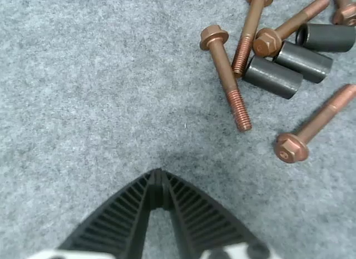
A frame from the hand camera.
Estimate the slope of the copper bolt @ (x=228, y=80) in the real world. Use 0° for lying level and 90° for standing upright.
2°
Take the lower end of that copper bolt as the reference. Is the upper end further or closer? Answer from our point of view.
further
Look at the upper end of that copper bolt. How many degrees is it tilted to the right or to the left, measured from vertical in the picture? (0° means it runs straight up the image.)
20° left
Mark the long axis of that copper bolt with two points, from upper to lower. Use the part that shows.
(x=208, y=26) and (x=246, y=130)
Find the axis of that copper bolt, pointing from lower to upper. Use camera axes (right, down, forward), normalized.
(-0.28, -0.93, 0.24)
